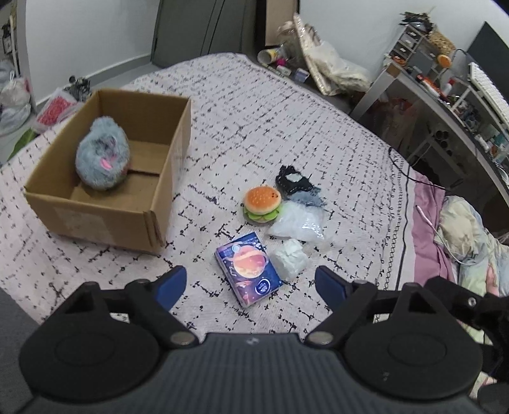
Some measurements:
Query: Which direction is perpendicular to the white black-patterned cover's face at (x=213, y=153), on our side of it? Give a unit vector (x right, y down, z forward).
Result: (0.28, -0.56, -0.78)
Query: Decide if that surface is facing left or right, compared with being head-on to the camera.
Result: right
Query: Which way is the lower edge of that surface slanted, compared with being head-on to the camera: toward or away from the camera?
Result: toward
